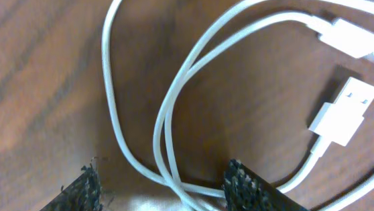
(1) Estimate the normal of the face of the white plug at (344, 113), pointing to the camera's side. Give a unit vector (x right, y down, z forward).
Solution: (0.10, 0.09, -0.99)
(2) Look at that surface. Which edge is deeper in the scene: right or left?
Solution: The right edge
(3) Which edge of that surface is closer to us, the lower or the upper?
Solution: The upper edge
